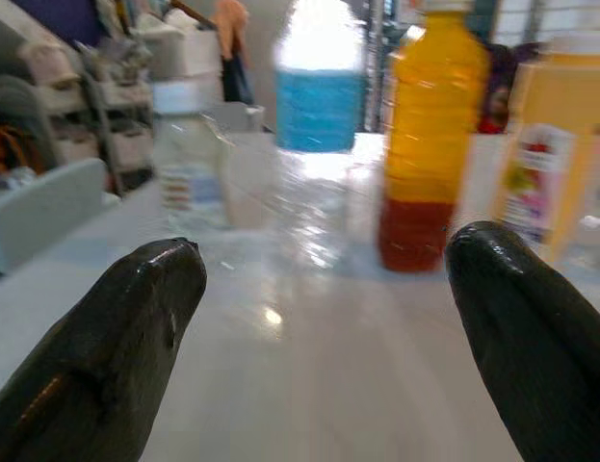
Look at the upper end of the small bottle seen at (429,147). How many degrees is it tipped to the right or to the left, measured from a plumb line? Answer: Right by 3 degrees.
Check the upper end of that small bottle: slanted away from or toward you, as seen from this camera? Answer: Toward.
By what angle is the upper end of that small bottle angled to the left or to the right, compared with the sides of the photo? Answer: Right by 10 degrees.
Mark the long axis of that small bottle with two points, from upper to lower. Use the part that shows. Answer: (456,0) and (405,272)
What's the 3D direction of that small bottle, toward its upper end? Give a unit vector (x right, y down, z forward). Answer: (0.05, -0.91, -0.41)
